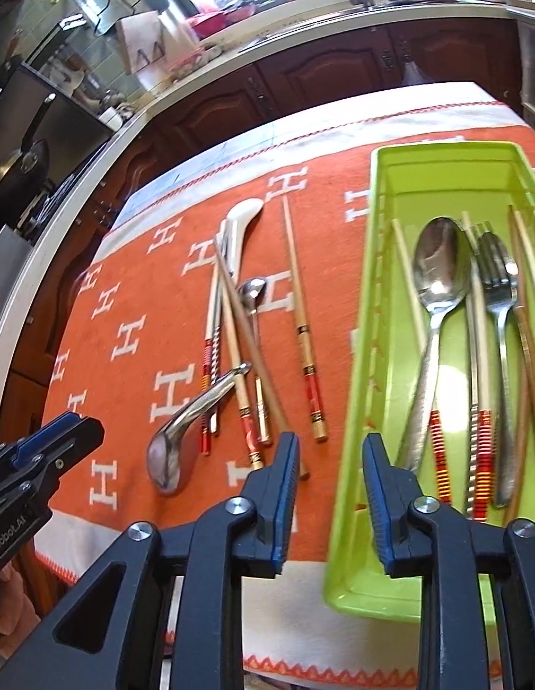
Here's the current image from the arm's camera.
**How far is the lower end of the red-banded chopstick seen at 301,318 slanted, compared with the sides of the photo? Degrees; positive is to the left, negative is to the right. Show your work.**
Ends: lower 321,441; upper 284,194
Result: -9

